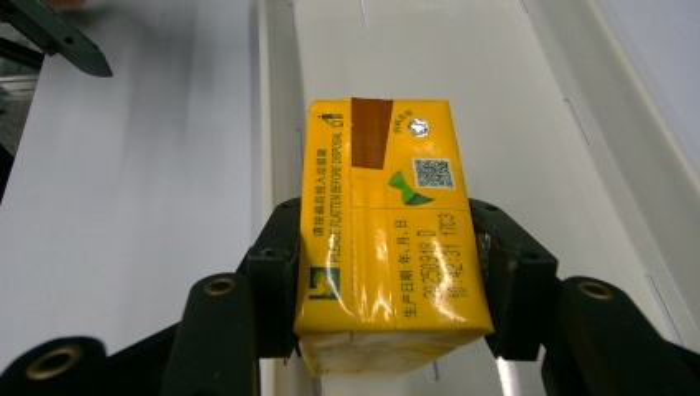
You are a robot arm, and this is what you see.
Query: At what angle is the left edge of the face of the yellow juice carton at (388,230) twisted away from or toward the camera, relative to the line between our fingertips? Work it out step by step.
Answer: Normal (right, down, forward): (0.01, -0.48, -0.88)
Line between the fingertips: (1.00, 0.01, 0.01)
Result: 0°
